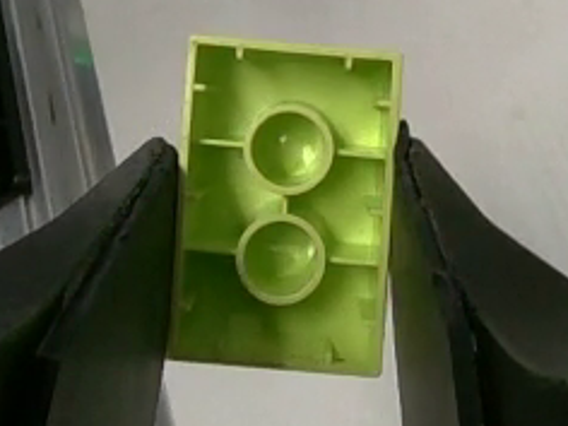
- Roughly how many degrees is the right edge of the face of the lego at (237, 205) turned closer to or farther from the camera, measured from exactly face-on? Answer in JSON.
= {"direction": "closer", "degrees": 4}
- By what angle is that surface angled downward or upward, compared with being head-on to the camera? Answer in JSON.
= {"direction": "up", "degrees": 1}
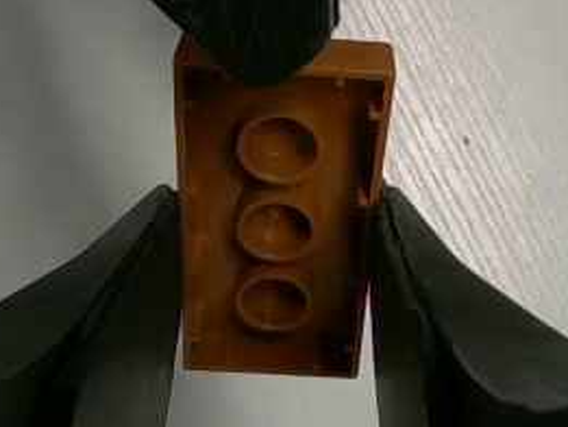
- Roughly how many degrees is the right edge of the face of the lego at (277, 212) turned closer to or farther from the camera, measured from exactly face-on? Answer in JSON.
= {"direction": "closer", "degrees": 2}
